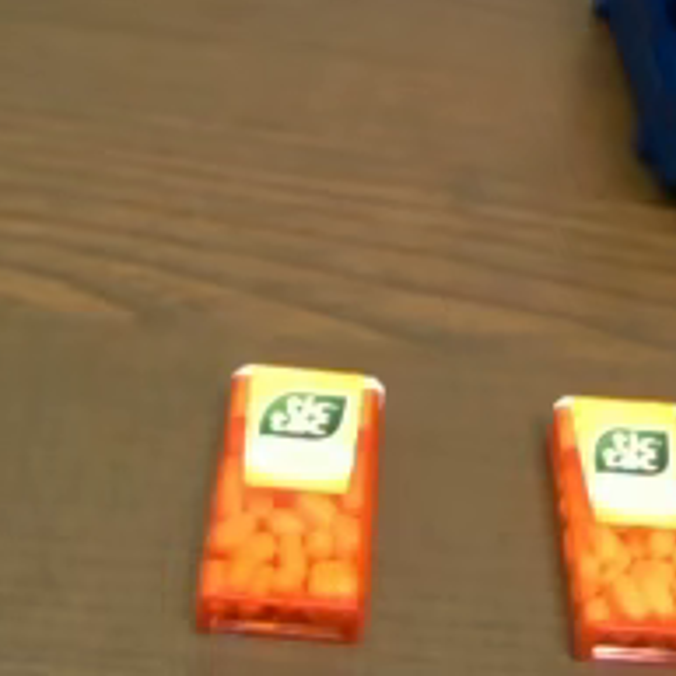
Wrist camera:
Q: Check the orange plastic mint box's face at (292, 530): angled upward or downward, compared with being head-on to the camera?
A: up
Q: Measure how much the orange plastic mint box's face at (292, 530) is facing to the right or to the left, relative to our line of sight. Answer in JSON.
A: {"direction": "left", "degrees": 2}
